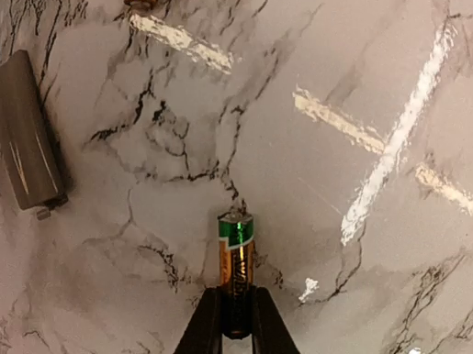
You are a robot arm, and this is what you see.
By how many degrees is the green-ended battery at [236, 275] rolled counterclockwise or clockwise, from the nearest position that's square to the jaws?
2 degrees CW

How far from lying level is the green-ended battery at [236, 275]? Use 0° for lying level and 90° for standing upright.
4 degrees

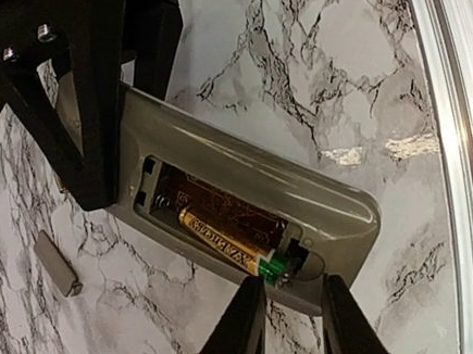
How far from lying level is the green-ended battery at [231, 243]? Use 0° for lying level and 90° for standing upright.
6 degrees

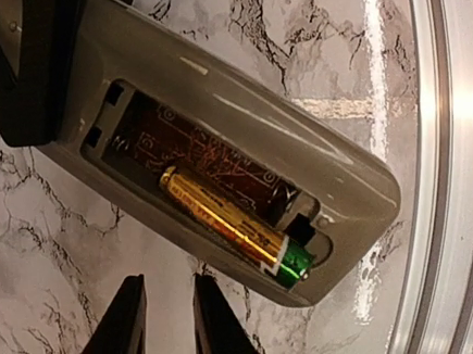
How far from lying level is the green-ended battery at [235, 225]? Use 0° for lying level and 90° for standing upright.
2 degrees

